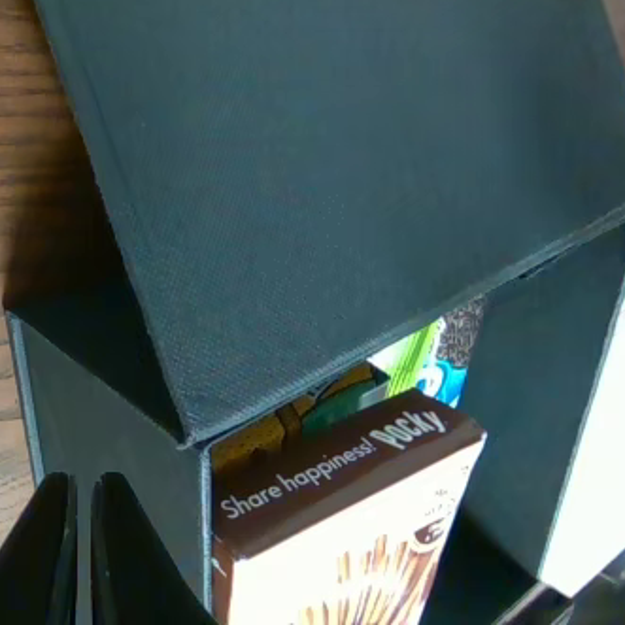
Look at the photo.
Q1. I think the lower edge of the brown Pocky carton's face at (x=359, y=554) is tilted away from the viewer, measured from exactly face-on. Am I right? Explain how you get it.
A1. Normal (right, down, forward): [0.69, 0.35, -0.63]
Result: Yes.

